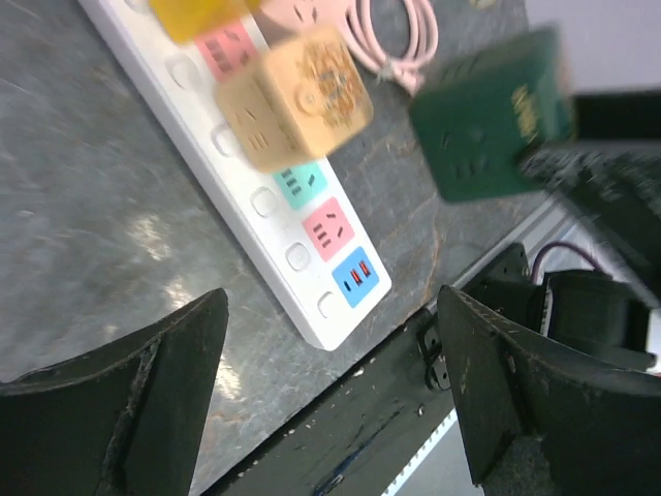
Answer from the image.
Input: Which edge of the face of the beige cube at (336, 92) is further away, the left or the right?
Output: the right edge
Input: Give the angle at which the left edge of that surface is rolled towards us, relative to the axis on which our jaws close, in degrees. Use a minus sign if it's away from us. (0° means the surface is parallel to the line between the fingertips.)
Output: 39
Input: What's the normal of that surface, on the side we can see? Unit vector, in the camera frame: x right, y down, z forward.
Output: [0.61, 0.01, -0.79]
